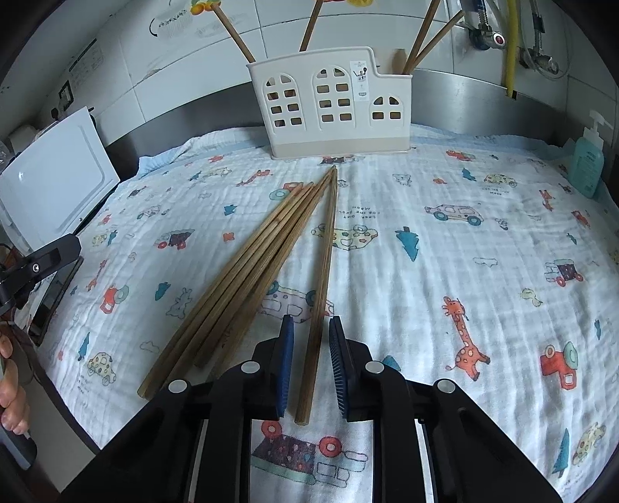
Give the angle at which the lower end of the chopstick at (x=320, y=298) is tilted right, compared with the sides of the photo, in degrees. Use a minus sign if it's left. -8
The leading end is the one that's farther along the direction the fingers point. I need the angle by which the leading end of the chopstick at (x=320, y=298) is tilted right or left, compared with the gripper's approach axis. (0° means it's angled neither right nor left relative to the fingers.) 10° right
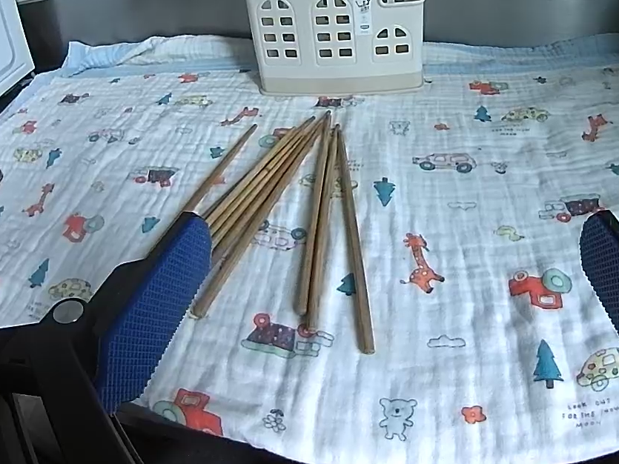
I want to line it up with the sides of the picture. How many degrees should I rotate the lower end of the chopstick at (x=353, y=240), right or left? turn it 8° left
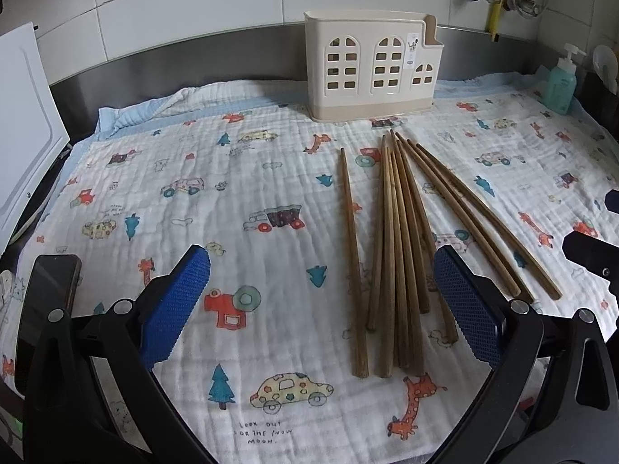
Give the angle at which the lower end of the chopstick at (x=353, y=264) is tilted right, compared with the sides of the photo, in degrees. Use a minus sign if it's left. 5
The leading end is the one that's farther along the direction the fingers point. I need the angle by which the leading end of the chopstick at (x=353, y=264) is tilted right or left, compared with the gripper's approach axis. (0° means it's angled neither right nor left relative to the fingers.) 0°
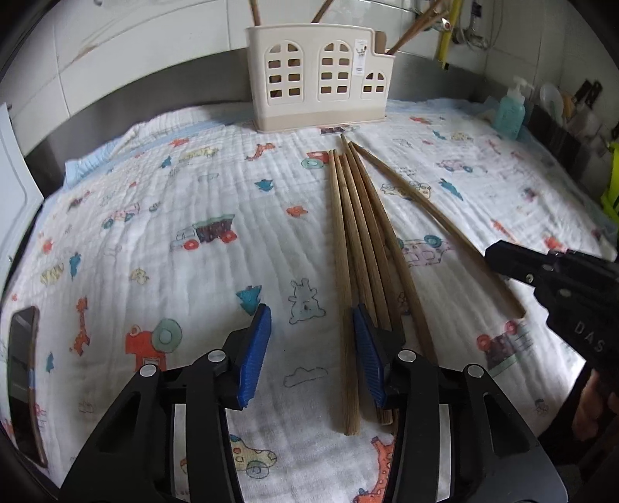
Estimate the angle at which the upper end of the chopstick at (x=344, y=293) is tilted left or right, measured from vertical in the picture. 4° left
